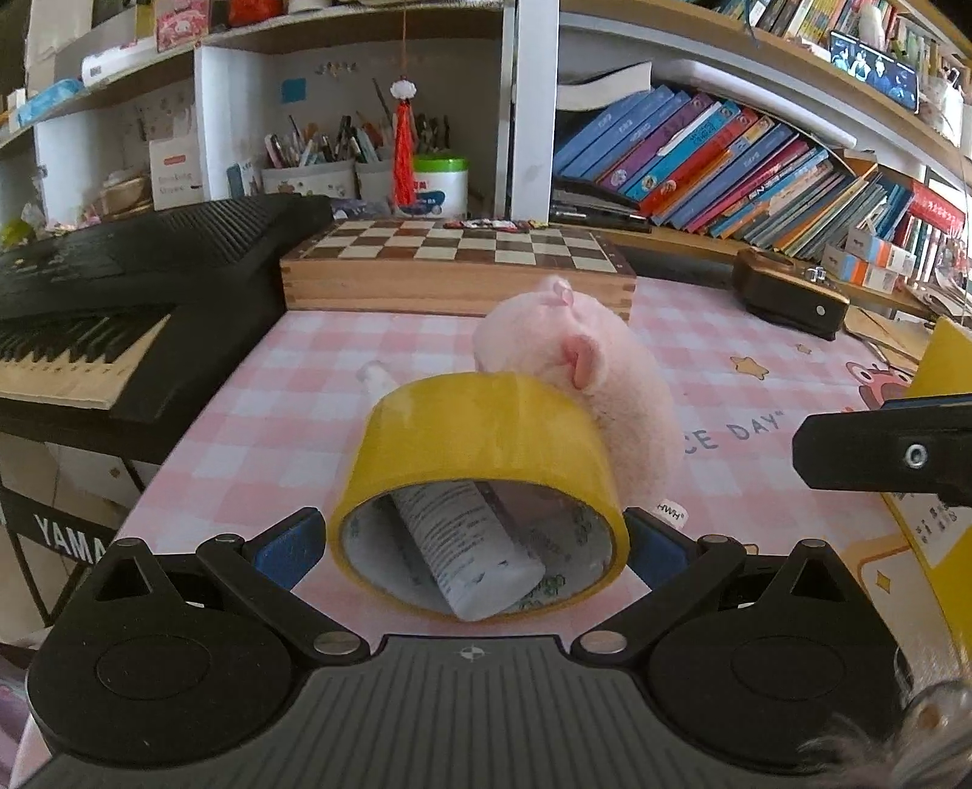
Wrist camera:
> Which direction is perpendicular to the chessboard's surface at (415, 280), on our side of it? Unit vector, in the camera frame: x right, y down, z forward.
[-0.04, 0.48, -0.88]
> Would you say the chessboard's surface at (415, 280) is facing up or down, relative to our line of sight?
Down.
